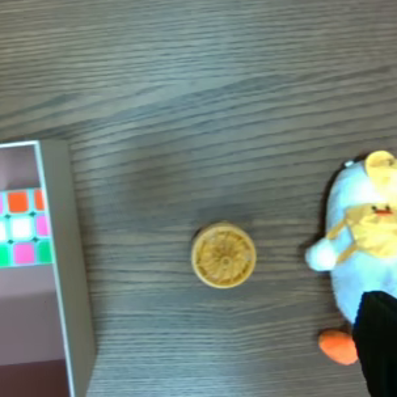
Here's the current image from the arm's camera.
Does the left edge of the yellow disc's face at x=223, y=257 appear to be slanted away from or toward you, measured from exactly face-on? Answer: toward me
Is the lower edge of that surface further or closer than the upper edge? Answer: further
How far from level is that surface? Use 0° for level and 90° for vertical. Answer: 1°
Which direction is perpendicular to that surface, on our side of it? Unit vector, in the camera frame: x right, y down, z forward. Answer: [0.09, 0.15, -0.99]
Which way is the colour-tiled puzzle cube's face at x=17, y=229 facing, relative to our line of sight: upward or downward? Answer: downward
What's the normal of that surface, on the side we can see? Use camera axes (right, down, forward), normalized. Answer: [0.05, 0.11, -0.99]
